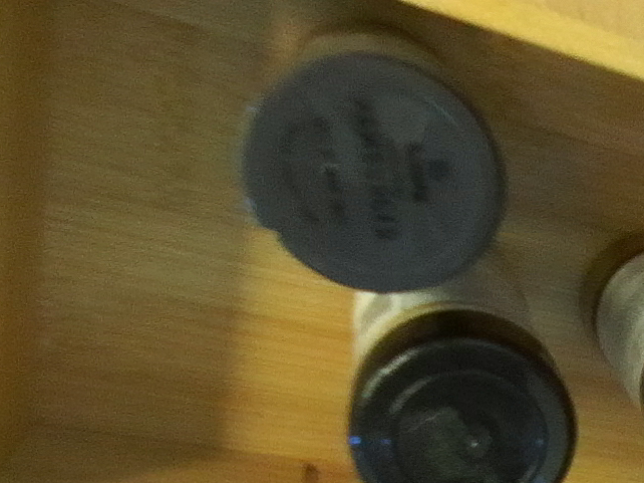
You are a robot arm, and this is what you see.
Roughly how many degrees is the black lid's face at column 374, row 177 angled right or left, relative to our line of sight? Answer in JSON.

{"direction": "left", "degrees": 3}

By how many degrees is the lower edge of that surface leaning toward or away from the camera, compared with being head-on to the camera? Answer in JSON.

{"direction": "away", "degrees": 6}

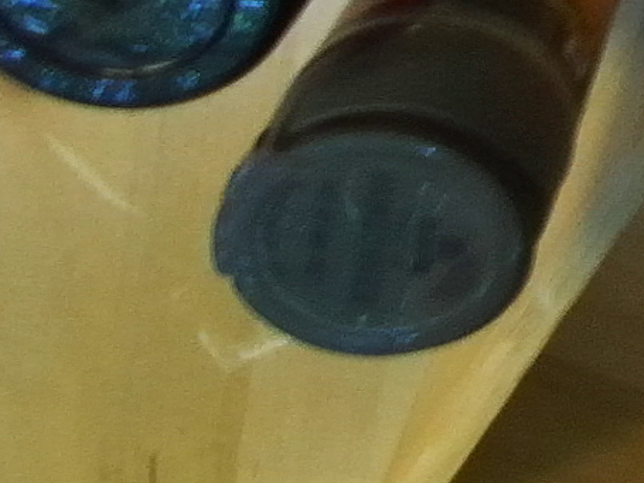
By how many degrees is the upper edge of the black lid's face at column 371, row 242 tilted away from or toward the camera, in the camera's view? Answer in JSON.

{"direction": "toward", "degrees": 38}

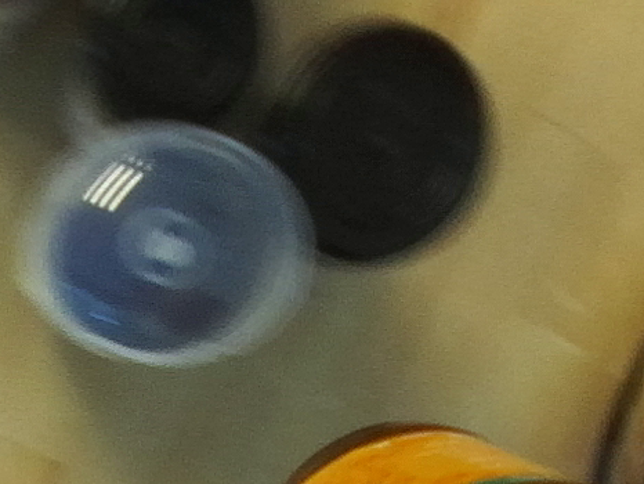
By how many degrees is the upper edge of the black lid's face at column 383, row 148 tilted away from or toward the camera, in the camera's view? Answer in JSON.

{"direction": "away", "degrees": 7}

